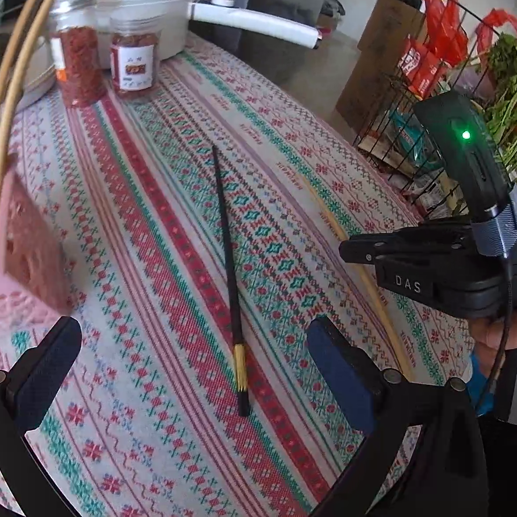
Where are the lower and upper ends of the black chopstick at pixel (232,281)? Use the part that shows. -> (244,417) and (213,145)
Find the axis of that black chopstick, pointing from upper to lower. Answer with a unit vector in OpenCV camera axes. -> (0.16, 0.89, -0.43)
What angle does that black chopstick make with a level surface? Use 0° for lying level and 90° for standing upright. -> 2°
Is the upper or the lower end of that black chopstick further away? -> upper
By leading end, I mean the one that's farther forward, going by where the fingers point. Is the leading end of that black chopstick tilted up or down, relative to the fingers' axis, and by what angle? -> up by 44°
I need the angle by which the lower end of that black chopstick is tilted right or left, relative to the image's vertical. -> right by 6°
